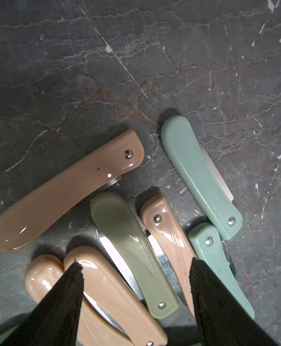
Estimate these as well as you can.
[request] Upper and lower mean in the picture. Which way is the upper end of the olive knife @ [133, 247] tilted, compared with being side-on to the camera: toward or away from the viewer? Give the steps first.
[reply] Ends: upper [101, 192]; lower [171, 314]
Axis, lower to upper (right, down, forward): x=-0.45, y=-0.85, z=-0.29
Result: Toward the viewer
